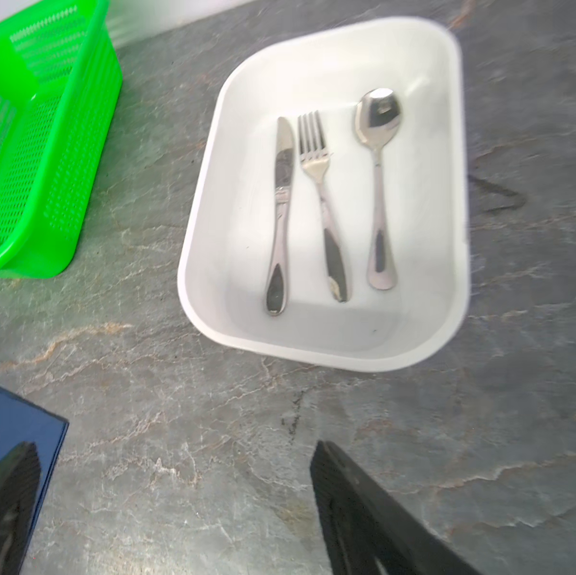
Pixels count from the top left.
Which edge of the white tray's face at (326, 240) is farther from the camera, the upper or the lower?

The upper edge

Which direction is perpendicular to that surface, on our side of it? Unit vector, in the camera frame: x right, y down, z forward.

(-0.10, -0.35, -0.93)

